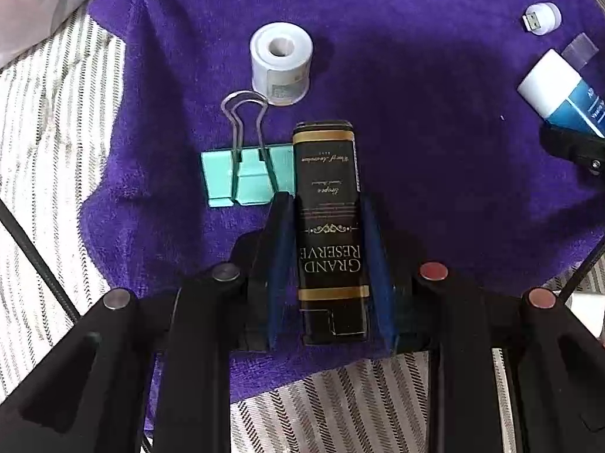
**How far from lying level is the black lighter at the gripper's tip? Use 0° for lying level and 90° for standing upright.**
2°.

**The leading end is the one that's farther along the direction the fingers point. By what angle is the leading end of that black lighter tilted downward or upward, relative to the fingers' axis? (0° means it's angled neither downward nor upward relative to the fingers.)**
50° up.

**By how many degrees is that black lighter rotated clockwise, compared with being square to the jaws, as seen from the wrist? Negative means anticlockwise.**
-5

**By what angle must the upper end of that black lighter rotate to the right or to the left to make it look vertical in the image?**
Turn it 4° right.

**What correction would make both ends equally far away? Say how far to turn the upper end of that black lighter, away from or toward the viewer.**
Turn it 6° toward the viewer.

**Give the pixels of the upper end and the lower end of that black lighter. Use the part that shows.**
(x=323, y=121) and (x=338, y=343)

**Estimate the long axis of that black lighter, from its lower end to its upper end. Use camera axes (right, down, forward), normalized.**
[-0.04, -0.99, 0.12]

